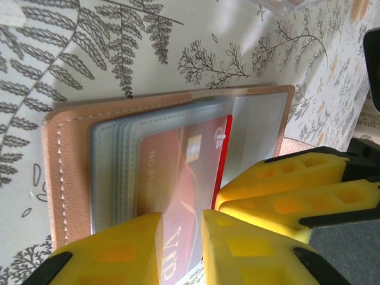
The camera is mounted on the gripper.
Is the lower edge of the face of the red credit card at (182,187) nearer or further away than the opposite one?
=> further away
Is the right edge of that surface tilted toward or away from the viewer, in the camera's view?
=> away from the viewer
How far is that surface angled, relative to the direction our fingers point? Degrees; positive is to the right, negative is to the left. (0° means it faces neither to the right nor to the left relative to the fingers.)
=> 44
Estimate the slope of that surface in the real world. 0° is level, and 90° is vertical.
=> 2 degrees
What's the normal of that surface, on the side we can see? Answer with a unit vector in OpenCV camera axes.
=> (0.72, 0.32, -0.61)
